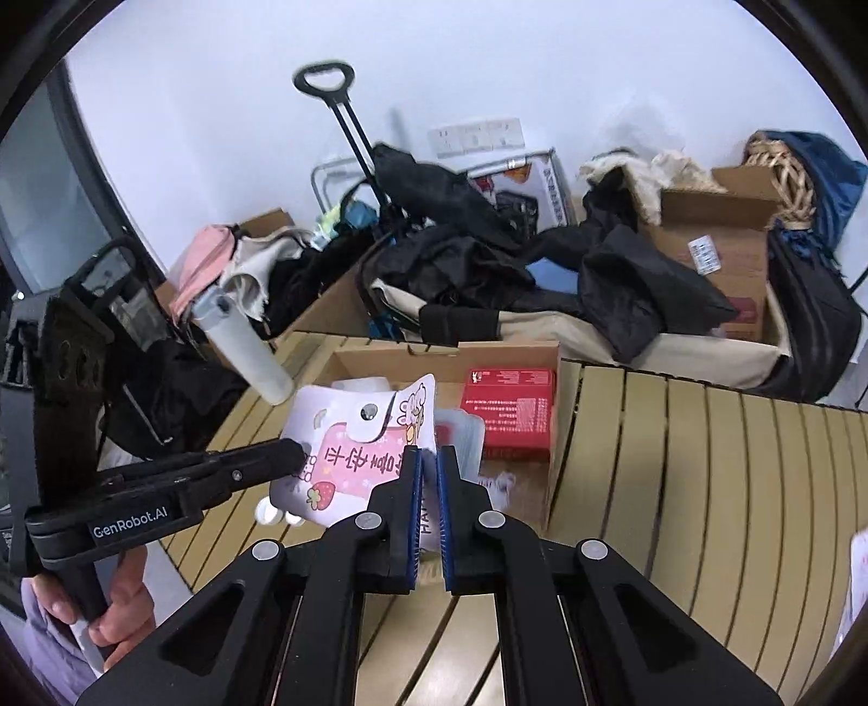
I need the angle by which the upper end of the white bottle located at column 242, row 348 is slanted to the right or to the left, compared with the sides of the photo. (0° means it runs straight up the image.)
left by 39°
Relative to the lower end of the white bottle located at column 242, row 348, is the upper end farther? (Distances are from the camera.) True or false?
false
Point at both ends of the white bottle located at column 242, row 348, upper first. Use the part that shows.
column 201, row 294 and column 286, row 399
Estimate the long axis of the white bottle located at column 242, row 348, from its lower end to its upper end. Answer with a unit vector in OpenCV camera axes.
(-0.27, -0.69, -0.67)
